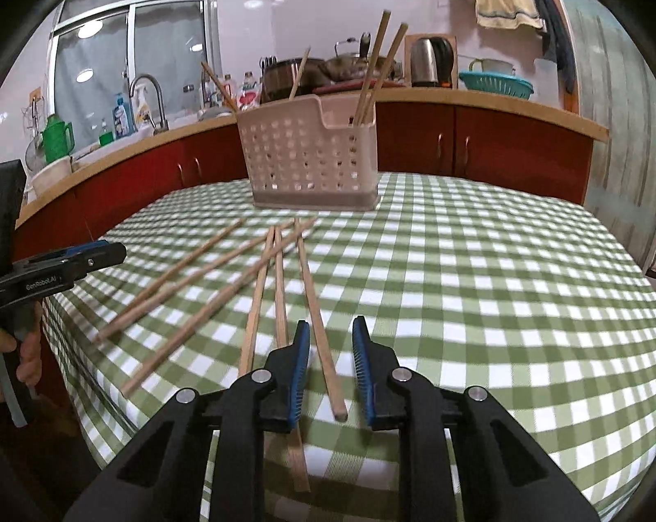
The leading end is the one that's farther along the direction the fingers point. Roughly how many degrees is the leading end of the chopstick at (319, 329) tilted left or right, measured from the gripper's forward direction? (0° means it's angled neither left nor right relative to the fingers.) 12° left
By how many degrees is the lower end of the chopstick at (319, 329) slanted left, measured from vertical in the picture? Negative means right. -14
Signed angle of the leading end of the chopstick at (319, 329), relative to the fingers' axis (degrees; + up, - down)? 17
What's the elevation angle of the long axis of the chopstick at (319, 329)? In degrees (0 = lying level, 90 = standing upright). 1°
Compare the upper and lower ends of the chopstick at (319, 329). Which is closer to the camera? the lower end
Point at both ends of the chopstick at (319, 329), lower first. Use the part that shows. (342, 421) and (297, 235)
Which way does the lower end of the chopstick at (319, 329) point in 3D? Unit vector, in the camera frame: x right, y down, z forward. [0.20, 0.51, -0.84]
